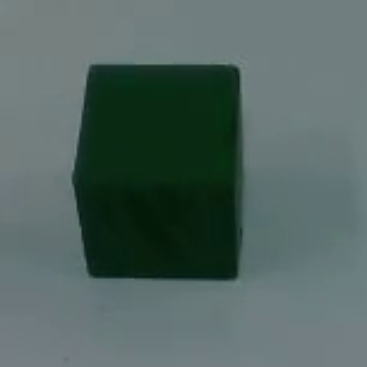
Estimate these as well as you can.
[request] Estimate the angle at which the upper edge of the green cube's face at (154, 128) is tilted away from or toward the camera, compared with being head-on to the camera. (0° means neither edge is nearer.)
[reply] away from the camera by 42 deg
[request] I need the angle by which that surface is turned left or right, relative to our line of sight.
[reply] left by 7 deg
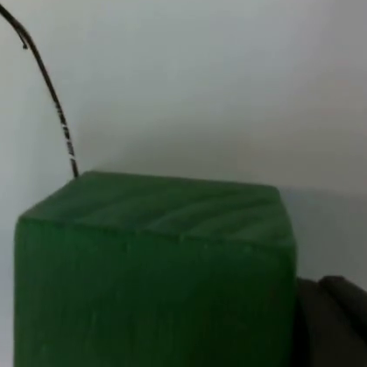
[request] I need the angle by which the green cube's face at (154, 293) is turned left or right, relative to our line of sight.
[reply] left by 11 deg
